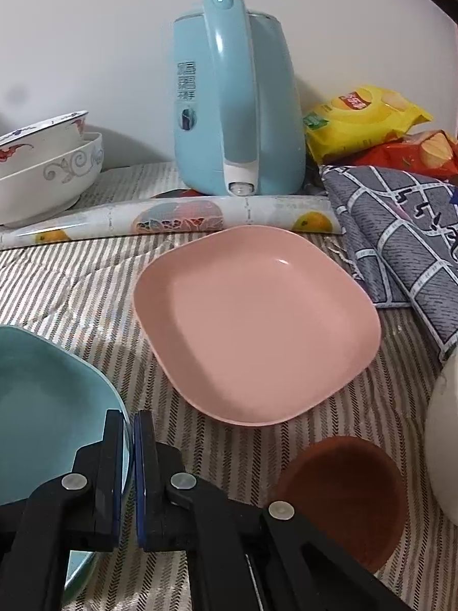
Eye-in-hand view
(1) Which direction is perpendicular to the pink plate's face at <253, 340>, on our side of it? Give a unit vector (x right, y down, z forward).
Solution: [0.04, -0.68, -0.74]
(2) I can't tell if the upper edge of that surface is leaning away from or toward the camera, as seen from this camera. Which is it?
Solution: Away
